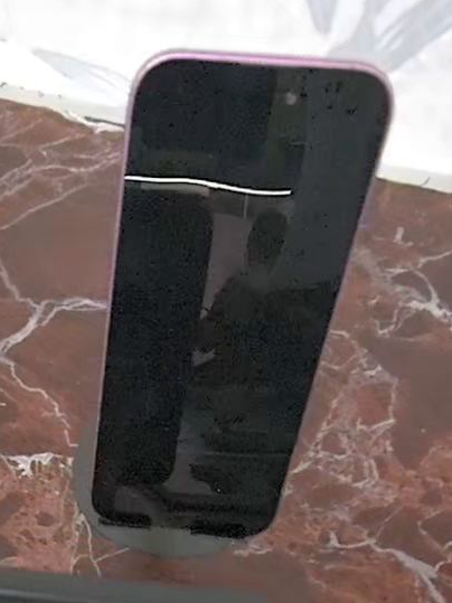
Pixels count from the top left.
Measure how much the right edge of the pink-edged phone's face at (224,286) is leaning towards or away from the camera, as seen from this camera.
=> 5° away.
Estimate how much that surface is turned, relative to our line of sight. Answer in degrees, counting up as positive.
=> -20
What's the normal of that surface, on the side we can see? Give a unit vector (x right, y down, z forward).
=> x=0.08, y=0.35, z=-0.93
